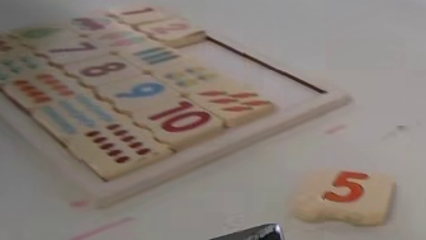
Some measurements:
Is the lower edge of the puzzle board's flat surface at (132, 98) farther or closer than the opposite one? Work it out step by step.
Normal (right, down, forward): [-0.12, -0.87, -0.47]
Result: closer
